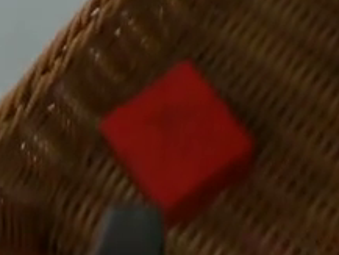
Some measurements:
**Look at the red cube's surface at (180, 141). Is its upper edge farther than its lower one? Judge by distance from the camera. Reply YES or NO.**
YES

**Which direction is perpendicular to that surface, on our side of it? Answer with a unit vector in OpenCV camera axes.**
x=-0.05, y=-0.30, z=-0.95

